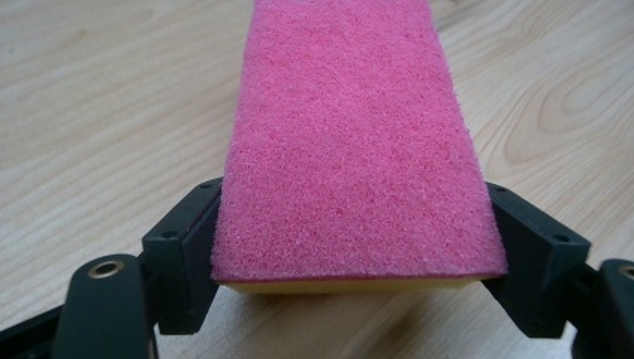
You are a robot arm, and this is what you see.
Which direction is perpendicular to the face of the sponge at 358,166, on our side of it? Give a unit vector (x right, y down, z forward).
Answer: x=-0.03, y=-0.48, z=-0.88
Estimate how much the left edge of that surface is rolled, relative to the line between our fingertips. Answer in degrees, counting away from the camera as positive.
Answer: 2
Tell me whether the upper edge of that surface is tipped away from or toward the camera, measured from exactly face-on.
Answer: Away
